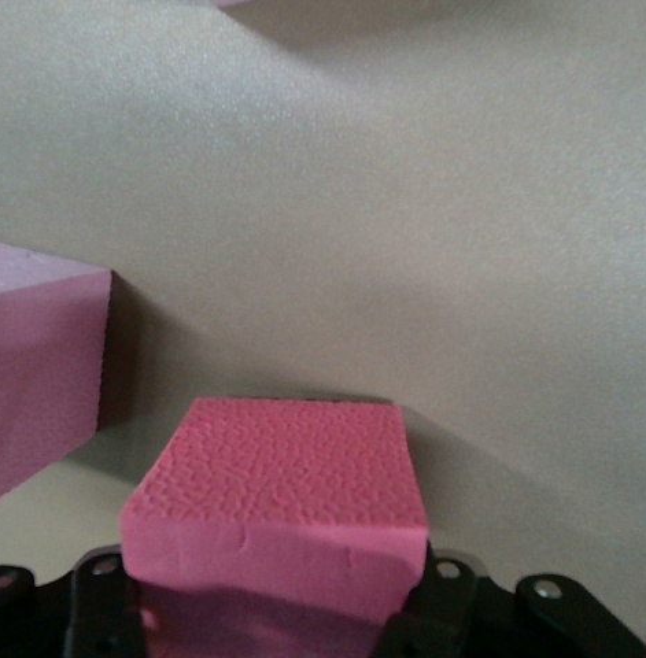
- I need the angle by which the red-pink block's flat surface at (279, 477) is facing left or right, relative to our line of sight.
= 0°
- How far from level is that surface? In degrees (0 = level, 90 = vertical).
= 87°
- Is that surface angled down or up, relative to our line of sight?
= Up
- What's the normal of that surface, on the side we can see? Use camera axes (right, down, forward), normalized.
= x=0.04, y=-0.96, z=-0.29
